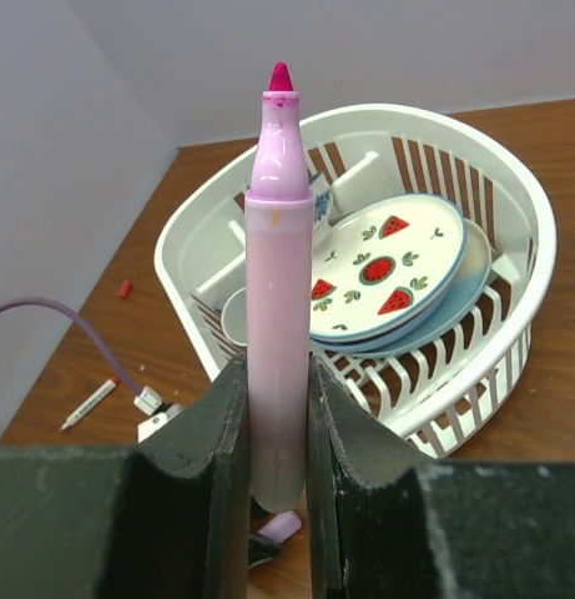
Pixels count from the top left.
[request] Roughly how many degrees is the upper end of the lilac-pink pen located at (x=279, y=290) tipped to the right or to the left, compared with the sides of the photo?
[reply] To the right by 1 deg
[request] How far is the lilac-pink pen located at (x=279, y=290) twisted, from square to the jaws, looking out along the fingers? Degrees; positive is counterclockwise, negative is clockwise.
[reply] -1
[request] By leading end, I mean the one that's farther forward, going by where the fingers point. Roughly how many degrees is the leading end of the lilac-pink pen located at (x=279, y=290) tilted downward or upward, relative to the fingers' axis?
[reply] Upward by 59 deg
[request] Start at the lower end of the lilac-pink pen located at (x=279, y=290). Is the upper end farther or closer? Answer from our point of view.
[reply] Closer
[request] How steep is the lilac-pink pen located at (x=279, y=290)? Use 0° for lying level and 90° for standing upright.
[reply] 48 deg
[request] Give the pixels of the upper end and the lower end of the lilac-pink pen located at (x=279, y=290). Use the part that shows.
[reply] (x=283, y=63) and (x=275, y=512)
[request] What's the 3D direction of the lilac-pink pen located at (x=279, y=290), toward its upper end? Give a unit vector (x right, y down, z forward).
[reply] (0.02, -0.95, -0.32)
